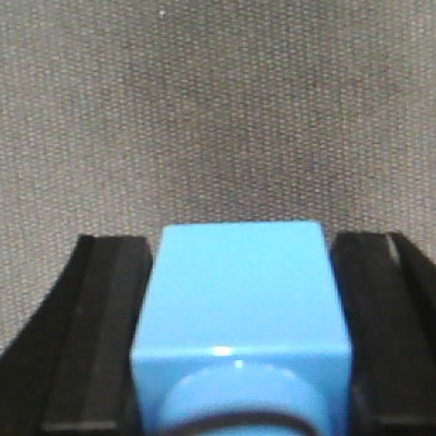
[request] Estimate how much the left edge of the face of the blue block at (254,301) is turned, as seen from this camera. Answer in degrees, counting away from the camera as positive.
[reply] 2
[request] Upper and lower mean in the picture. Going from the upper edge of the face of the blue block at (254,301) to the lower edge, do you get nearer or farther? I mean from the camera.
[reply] nearer
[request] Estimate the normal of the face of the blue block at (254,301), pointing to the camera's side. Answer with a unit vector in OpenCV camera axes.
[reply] [-0.04, -0.87, -0.48]
